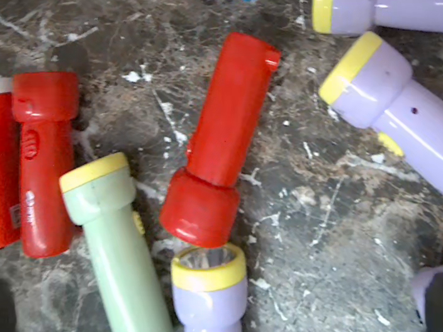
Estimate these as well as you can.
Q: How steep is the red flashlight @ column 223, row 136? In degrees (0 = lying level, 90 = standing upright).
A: 5°
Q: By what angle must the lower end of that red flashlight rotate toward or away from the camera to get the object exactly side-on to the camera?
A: turn it 5° toward the camera
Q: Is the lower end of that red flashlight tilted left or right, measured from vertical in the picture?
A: left
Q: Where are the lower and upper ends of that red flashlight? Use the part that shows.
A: column 190, row 243 and column 253, row 37
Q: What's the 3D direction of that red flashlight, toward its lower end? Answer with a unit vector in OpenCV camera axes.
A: [-0.32, 0.94, 0.14]
